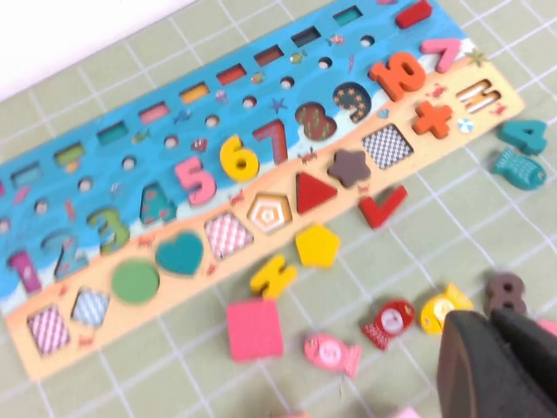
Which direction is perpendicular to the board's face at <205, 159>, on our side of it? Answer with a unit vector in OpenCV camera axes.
(-0.03, -0.38, -0.93)
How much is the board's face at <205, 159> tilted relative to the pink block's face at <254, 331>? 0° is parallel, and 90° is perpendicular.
0 deg
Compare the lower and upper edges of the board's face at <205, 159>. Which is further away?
upper
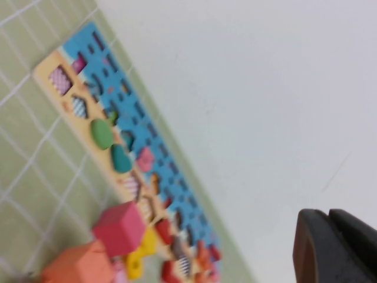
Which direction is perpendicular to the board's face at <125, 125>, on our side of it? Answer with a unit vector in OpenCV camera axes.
(0.90, -0.32, -0.29)
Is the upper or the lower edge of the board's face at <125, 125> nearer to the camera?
lower
